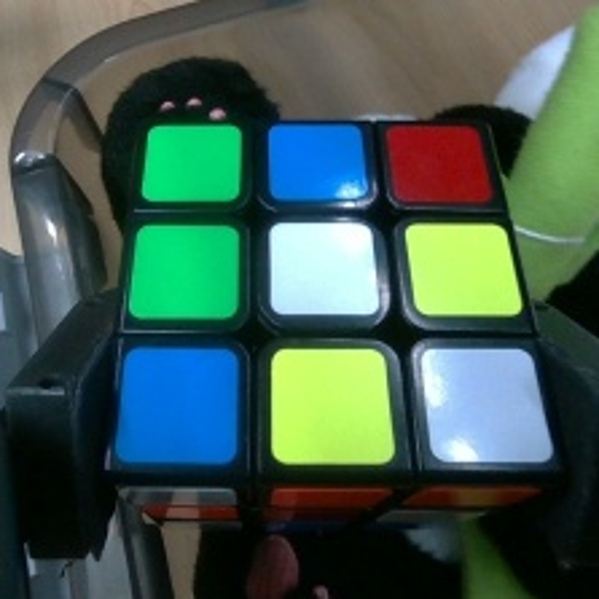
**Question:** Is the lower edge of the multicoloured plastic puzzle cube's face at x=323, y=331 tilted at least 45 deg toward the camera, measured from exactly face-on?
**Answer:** No.

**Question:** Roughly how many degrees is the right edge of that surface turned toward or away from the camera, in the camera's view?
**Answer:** 5 deg away.

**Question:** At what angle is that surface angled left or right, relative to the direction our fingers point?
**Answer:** 4 deg left.

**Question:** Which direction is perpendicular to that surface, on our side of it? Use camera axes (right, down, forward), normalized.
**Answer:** (0.04, -0.41, -0.91)

